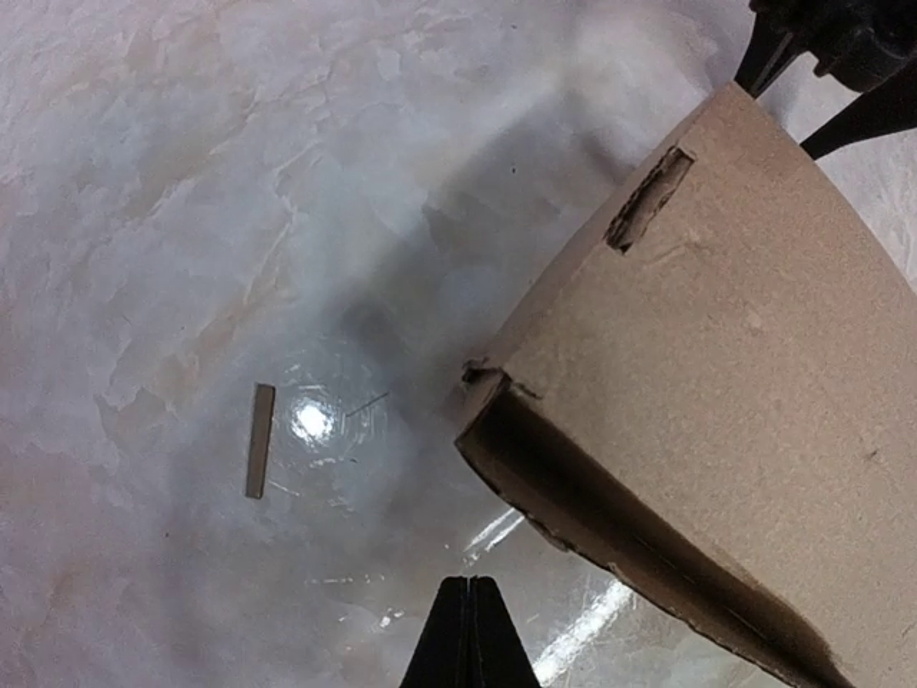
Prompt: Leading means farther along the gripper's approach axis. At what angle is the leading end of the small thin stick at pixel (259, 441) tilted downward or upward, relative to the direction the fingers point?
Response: 55 degrees up

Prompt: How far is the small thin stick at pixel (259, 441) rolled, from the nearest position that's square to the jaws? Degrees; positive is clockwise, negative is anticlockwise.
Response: 8

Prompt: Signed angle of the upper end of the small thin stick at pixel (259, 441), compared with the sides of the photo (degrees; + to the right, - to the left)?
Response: 6

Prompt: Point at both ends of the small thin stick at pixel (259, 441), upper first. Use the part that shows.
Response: (266, 384) and (255, 498)

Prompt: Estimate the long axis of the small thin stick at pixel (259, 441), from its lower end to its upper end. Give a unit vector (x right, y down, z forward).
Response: x=0.09, y=-0.98, z=0.16

